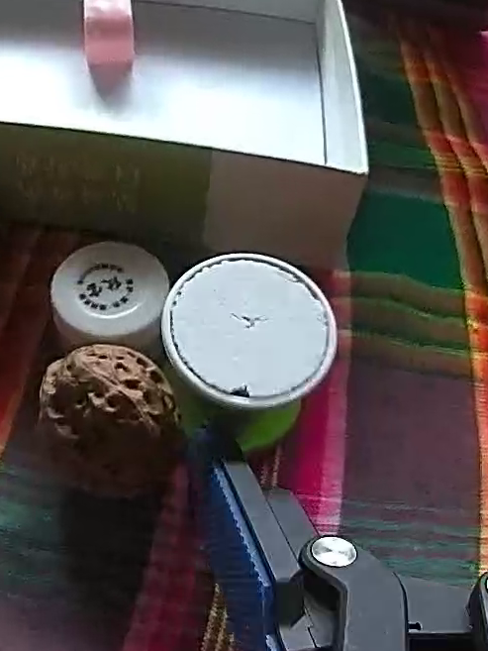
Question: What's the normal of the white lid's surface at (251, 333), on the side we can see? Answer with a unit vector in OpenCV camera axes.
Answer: x=0.16, y=-0.53, z=-0.83

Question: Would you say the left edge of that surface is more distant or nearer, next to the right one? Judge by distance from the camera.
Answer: nearer

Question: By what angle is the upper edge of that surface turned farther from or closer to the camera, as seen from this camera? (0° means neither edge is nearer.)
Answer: 32° farther

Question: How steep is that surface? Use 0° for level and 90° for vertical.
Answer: 2°

